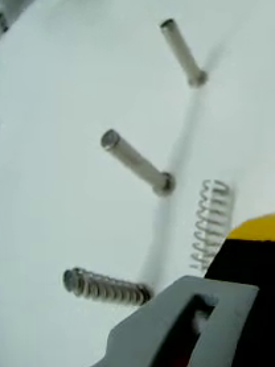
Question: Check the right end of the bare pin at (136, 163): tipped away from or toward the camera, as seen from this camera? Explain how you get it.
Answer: Ends: right (171, 190); left (103, 133)
Axis, left to right (right, down, forward): [0.58, 0.39, 0.72]
Result: away

